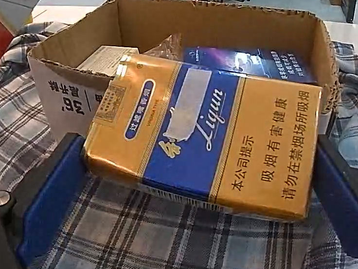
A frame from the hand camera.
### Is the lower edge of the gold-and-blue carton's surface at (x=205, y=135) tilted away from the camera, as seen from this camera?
No

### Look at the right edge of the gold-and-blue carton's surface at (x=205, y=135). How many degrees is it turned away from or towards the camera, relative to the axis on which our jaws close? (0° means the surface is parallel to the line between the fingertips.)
7° towards the camera

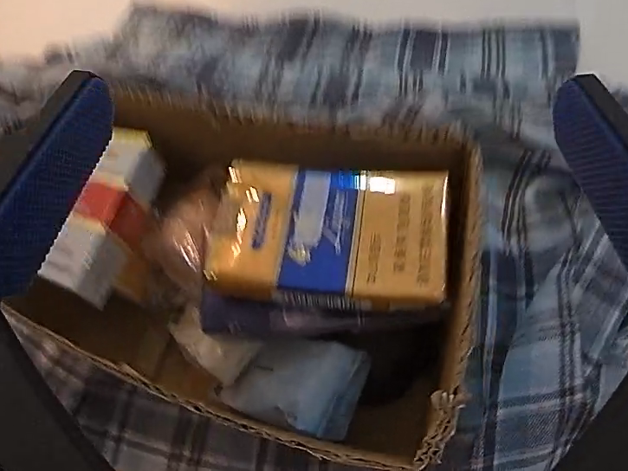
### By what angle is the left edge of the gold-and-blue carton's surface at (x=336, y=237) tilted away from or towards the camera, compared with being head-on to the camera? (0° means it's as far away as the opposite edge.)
7° away from the camera

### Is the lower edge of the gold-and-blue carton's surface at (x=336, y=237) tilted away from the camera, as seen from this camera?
No

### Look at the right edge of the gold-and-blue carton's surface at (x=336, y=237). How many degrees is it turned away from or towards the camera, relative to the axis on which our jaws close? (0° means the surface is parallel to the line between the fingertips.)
8° towards the camera

